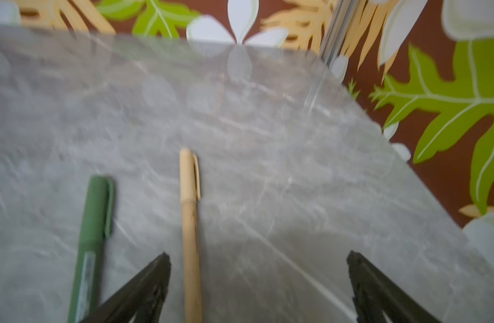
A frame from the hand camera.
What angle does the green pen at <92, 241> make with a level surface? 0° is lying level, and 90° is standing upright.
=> 1°.
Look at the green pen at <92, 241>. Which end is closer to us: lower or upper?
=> Lower.
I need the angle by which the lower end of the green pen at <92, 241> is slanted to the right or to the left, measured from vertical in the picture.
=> Left by 9°.
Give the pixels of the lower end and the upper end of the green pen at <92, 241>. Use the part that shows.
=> <79, 322> and <103, 176>
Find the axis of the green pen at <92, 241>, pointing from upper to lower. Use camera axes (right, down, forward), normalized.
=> [0.30, 0.76, -0.58]
